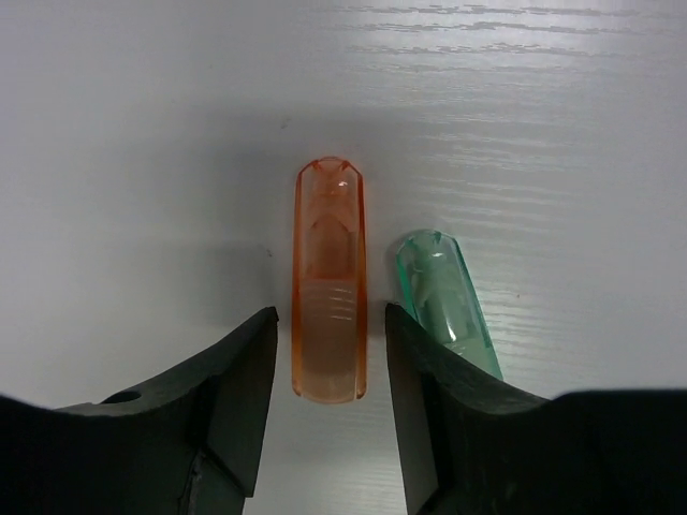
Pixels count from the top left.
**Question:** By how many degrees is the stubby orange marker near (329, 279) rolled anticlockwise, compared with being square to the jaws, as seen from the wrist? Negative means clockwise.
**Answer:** -3

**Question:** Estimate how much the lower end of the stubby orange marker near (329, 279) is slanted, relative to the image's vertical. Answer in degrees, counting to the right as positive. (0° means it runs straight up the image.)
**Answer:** -1

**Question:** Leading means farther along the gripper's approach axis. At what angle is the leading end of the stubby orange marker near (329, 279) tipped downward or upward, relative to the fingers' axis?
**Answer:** 56° upward

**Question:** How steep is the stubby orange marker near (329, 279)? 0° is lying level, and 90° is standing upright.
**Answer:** 4°

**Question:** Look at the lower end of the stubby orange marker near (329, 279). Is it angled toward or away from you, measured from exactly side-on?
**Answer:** Away from me

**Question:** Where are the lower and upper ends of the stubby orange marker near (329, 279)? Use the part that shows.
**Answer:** (327, 402) and (332, 158)

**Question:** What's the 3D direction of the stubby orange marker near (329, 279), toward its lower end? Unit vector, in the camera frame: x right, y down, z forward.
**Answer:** x=-0.02, y=0.96, z=0.26

